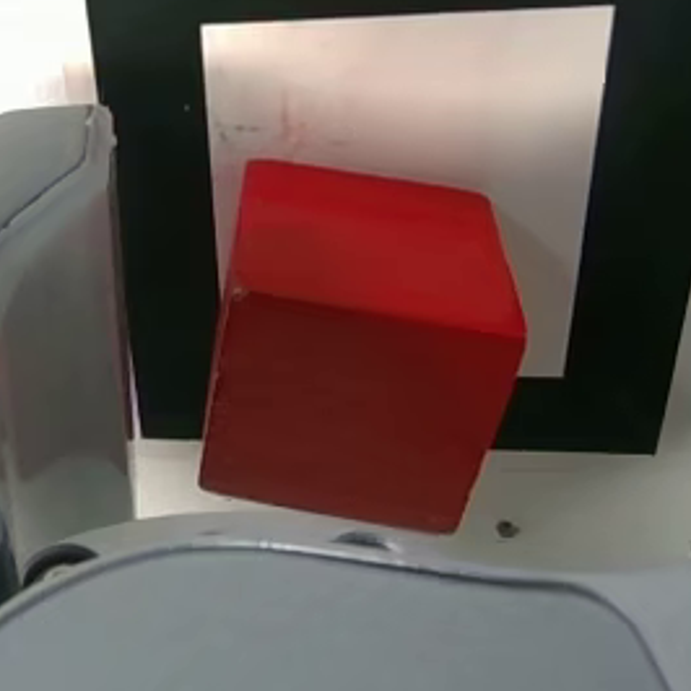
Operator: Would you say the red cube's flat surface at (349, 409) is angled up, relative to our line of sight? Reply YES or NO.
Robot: NO
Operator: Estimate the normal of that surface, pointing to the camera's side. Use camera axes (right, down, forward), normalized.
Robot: (-0.02, 0.61, -0.79)
